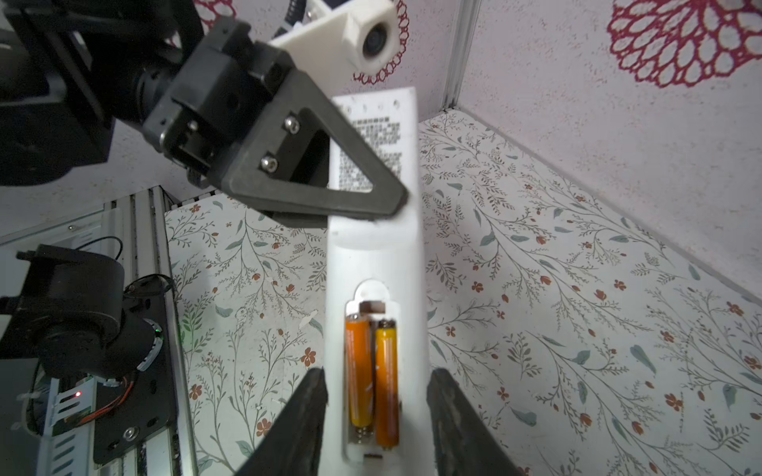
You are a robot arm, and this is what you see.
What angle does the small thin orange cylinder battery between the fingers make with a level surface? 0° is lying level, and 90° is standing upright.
27 degrees
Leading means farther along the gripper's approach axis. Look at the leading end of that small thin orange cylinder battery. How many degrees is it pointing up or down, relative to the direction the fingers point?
50 degrees up
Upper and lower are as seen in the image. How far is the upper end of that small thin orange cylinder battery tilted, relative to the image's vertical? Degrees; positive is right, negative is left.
0
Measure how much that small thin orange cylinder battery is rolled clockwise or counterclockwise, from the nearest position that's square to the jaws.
0 degrees
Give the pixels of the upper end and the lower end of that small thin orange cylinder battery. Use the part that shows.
(386,320) and (387,449)
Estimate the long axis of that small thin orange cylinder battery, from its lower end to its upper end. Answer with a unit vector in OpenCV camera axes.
(0.00, -0.98, 0.21)
